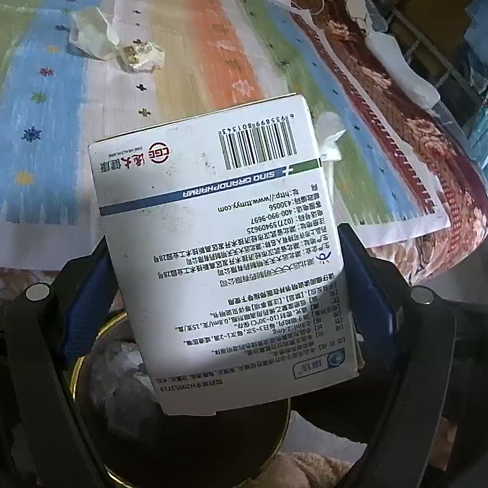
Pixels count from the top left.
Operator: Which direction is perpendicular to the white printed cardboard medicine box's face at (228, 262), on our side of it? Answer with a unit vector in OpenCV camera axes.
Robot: x=0.06, y=0.16, z=-0.99
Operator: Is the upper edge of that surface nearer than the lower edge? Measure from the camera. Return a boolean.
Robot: true
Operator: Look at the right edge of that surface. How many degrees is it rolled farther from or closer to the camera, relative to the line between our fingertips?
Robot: farther from the camera by 1°
